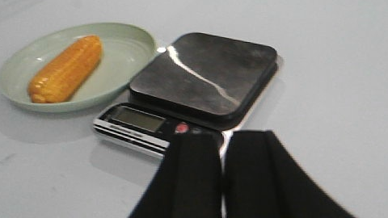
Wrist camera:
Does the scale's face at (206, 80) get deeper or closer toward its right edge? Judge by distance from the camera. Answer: Closer.
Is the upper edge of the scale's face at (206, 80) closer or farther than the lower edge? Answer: Farther.
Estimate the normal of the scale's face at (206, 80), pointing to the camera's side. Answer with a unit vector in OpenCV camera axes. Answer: x=-0.10, y=-0.77, z=-0.64
